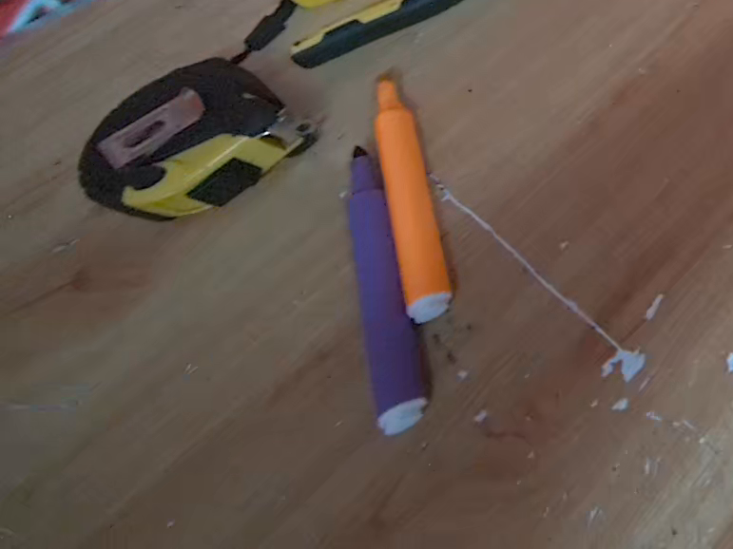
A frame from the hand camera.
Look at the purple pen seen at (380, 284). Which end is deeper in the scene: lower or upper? Upper
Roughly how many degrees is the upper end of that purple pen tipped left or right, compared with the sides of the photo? Left by 10°
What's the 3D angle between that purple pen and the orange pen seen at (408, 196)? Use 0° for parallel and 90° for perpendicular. 1°
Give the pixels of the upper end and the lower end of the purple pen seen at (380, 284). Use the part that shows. (355, 148) and (406, 430)
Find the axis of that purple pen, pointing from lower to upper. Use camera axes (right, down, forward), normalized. x=-0.24, y=-0.87, z=0.44
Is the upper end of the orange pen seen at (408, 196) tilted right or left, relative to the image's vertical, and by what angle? Left by 11°
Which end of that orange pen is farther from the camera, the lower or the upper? Upper
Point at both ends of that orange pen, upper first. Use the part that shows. (385, 78) and (433, 318)
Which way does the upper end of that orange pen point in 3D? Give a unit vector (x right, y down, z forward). x=-0.23, y=-0.87, z=0.45
